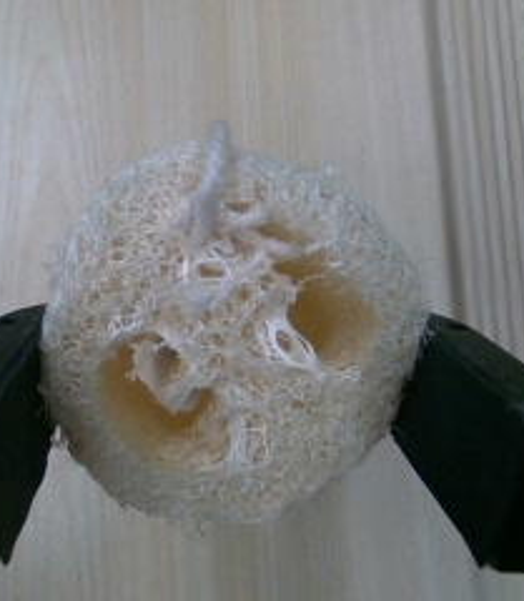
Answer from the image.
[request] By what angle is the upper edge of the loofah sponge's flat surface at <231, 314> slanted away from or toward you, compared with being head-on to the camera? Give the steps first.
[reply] Normal (right, down, forward): x=0.19, y=0.01, z=-0.98
Result: 2° toward me
